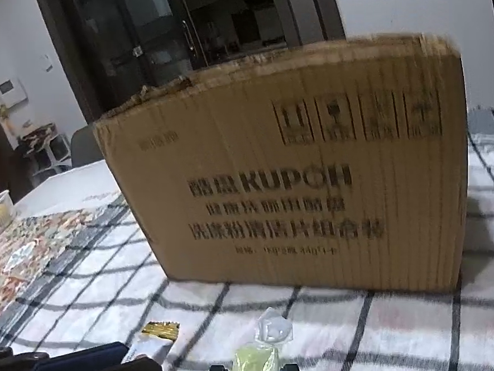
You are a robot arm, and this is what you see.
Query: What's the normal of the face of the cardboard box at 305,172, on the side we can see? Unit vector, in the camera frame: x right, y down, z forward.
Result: [-0.36, 0.50, -0.79]
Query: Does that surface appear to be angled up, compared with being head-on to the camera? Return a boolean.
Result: False
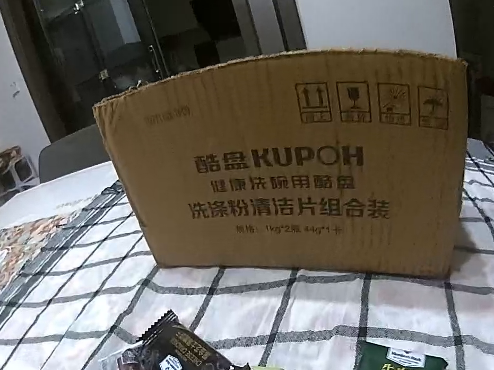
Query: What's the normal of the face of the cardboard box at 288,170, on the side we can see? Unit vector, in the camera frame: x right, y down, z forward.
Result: [-0.26, 0.43, -0.86]
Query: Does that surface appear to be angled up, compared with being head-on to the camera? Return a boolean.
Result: False
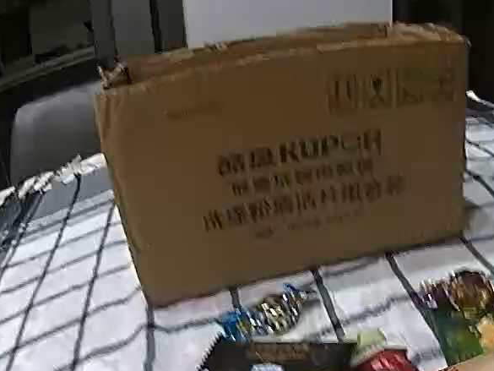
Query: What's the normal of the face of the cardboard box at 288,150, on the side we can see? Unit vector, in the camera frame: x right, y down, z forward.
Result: [0.11, 0.37, -0.92]
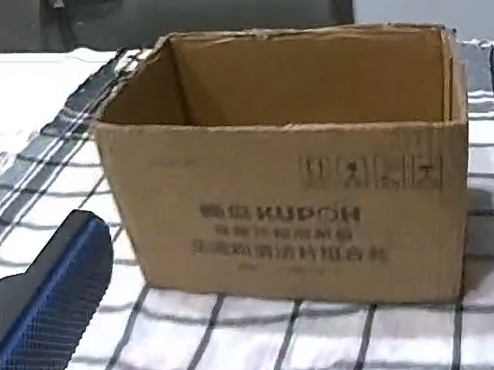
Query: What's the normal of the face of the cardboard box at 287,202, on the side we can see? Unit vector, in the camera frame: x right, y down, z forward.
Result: [-0.25, 0.62, -0.74]
